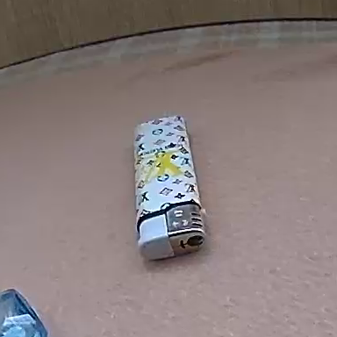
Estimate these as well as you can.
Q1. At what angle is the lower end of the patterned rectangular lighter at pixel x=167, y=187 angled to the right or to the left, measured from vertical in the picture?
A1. Right by 6 degrees.

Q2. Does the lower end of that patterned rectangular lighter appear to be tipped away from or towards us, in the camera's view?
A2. Towards.

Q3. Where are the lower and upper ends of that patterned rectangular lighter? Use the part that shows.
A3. x=174, y=257 and x=160, y=117

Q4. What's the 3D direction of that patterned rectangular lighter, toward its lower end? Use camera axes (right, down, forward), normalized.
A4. x=0.06, y=0.58, z=-0.81

